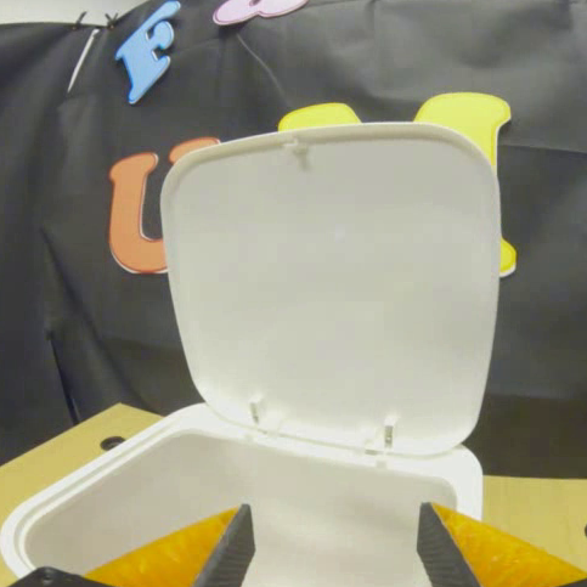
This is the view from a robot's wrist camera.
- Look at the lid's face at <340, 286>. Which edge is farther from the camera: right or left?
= the left edge
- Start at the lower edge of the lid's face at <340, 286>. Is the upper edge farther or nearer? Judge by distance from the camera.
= nearer
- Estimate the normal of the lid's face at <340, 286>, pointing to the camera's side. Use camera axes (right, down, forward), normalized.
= (-0.45, 0.19, -0.87)
